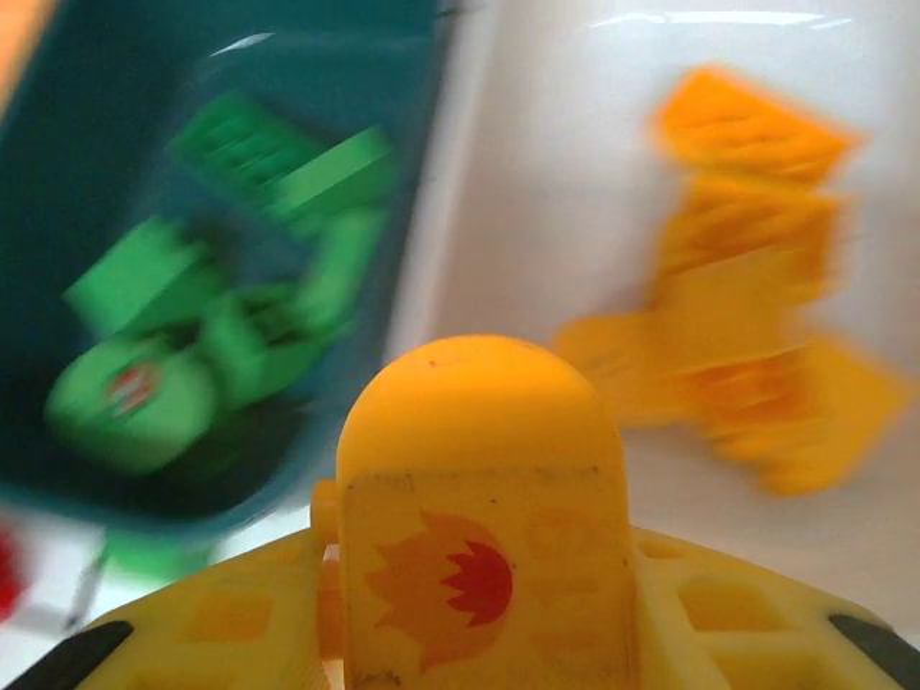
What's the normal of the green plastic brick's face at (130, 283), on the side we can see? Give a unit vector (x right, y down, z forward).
[-0.18, -0.30, -0.94]
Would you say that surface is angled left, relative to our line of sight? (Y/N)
Y
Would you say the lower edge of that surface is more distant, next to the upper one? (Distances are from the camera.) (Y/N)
N
